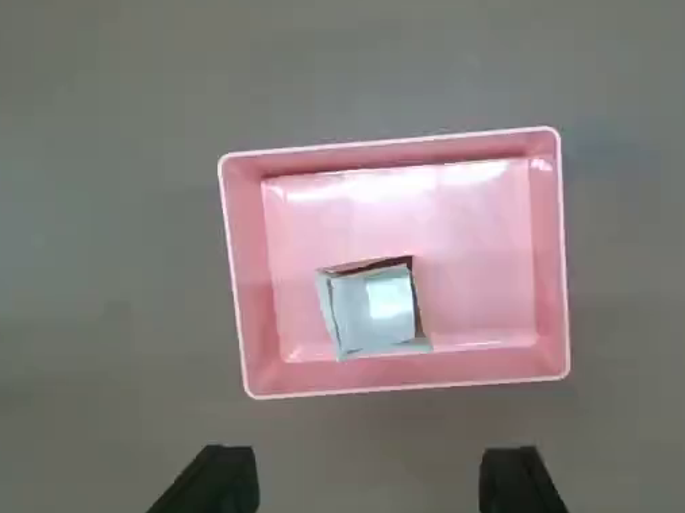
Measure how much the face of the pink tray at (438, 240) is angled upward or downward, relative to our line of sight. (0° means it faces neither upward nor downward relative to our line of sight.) 2 deg down
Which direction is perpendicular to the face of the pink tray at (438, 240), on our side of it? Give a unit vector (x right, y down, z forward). x=-0.15, y=0.06, z=-0.99
